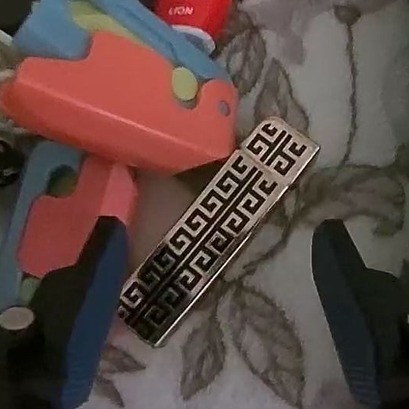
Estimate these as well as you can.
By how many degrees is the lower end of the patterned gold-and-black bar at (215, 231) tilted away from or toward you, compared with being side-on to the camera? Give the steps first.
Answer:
Ends: lower (134, 334); upper (293, 126)
Axis, upper to lower (right, down, forward): (-0.61, 0.80, -0.01)
Result: away by 2 deg
